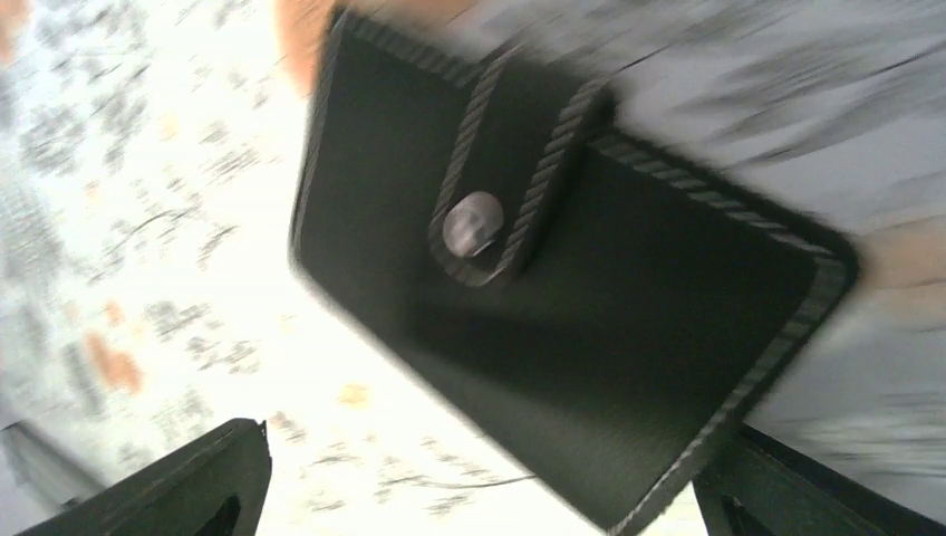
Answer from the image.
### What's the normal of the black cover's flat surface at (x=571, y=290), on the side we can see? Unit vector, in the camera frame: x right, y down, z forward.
(-0.58, 0.27, -0.77)

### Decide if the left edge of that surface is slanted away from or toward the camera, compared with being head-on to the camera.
Away

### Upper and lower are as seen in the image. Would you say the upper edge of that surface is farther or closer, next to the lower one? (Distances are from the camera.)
Closer

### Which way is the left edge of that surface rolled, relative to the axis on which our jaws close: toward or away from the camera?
Away

